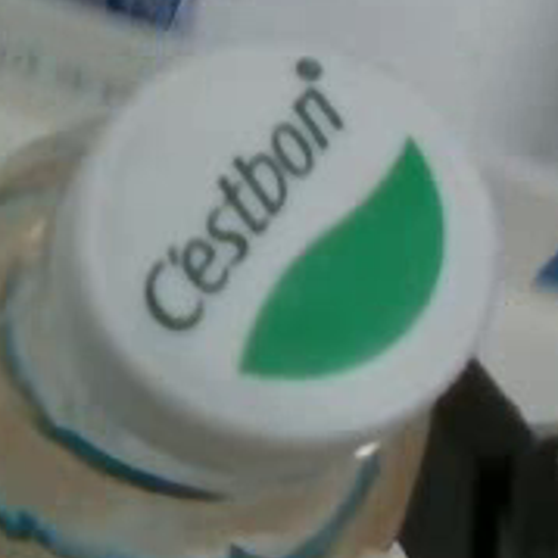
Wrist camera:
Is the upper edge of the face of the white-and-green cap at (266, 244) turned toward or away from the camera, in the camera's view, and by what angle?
24 degrees away.
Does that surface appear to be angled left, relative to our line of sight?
No.
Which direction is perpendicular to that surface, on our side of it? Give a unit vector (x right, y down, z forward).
(0.18, -0.38, -0.91)
